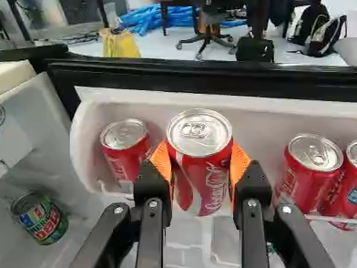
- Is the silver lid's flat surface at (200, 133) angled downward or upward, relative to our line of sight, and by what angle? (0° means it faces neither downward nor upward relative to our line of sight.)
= Up by 39 degrees
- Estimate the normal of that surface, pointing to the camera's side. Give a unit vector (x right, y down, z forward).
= [-0.09, -0.63, -0.77]
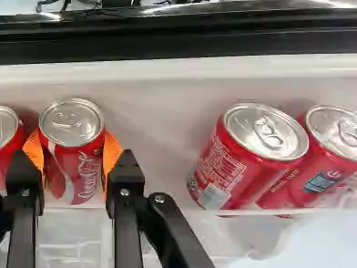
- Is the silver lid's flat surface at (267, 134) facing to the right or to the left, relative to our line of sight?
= Right
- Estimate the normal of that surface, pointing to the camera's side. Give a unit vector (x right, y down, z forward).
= [0.21, -0.56, -0.80]
